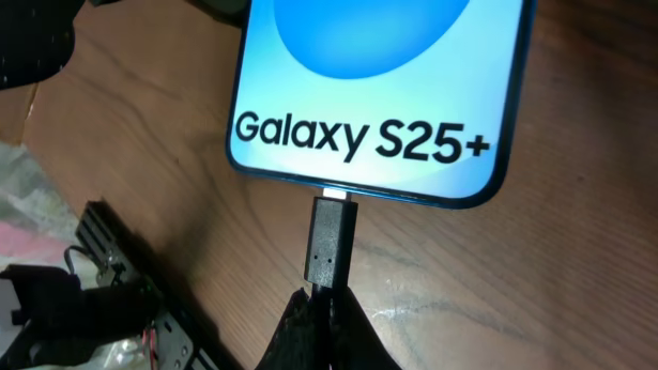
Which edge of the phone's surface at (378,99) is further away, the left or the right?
left

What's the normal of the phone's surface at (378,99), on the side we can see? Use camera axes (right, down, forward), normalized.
x=-0.38, y=-0.04, z=-0.93

